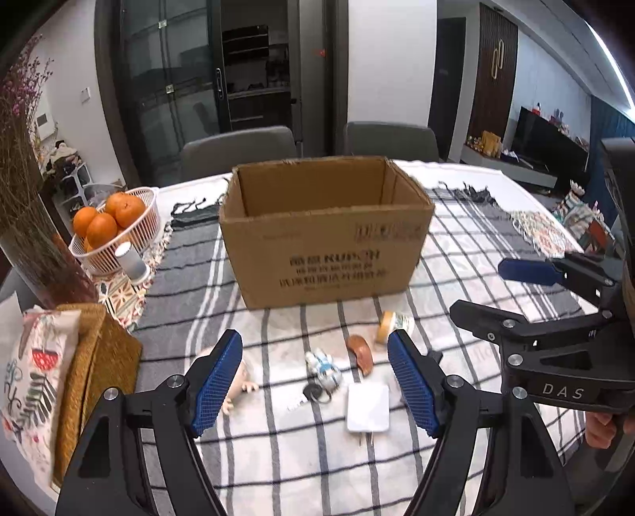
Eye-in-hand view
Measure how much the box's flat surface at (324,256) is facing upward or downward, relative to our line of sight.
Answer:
downward by 45 degrees
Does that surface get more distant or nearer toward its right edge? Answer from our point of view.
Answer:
more distant
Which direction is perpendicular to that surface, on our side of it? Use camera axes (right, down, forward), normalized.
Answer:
(0.12, 0.70, -0.70)
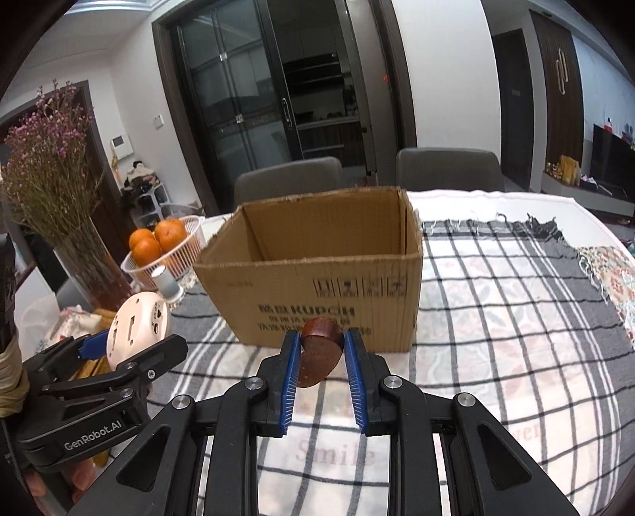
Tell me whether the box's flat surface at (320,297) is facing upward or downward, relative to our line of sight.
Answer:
downward
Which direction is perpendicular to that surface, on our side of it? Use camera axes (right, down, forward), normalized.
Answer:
(-0.19, 0.62, -0.76)
